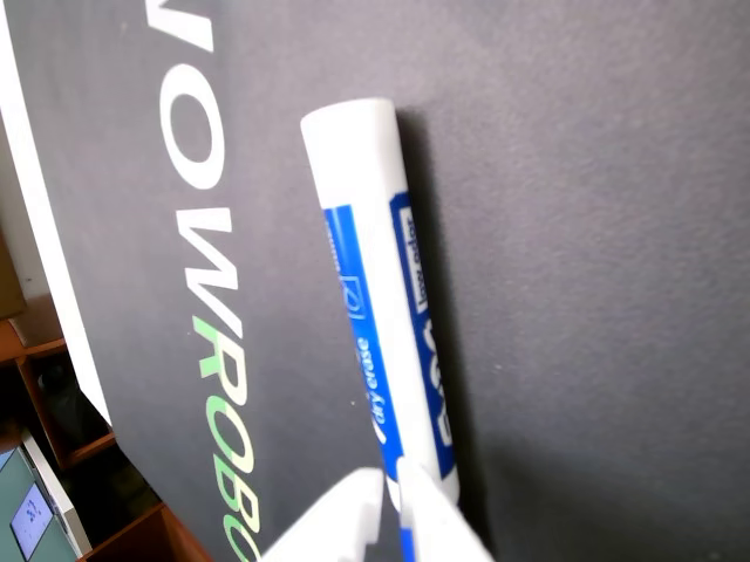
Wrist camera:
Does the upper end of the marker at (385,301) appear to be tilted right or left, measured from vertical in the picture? Left
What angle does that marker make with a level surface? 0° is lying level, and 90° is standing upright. 0°
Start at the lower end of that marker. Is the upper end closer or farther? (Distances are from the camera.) Closer
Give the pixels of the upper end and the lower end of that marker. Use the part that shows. (342,103) and (430,507)
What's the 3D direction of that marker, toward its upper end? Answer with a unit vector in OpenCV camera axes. [-0.21, -0.96, -0.20]
